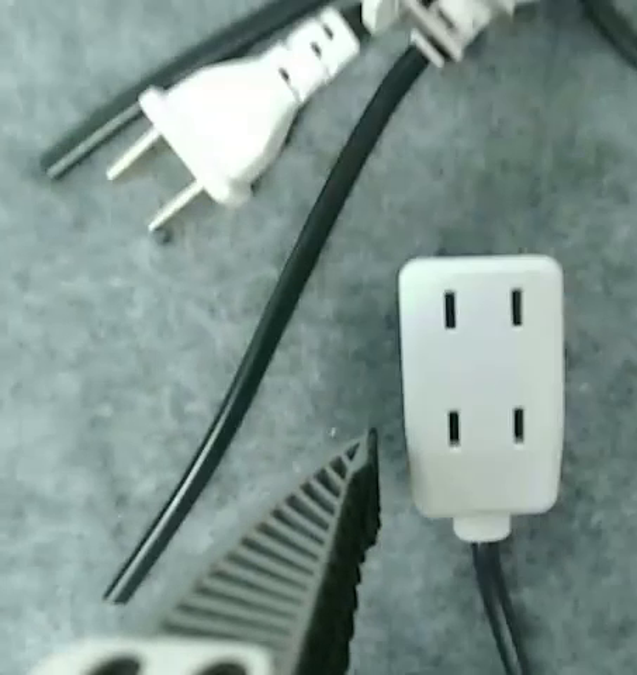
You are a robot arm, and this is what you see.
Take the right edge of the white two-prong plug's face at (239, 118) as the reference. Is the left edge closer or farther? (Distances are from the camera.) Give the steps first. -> Normal (right, down, forward): x=-0.11, y=0.02, z=-0.99
Result: Farther
